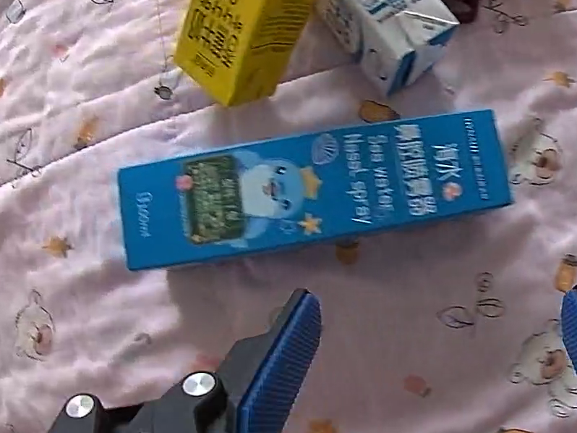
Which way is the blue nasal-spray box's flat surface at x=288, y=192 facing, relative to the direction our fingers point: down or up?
Up

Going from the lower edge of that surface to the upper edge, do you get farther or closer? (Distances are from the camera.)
Farther

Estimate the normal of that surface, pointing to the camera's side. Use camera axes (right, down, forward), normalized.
(-0.08, -0.09, -0.99)

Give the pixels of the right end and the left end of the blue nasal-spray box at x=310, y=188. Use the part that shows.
x=506, y=149 and x=119, y=230

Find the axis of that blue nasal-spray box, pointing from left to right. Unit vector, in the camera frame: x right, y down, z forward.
(0.98, -0.21, -0.06)

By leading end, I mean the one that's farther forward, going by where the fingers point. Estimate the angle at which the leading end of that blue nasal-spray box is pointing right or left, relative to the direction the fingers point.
Right by 71 degrees

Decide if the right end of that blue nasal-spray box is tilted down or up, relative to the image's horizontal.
Up

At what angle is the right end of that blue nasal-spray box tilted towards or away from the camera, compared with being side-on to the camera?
0 degrees

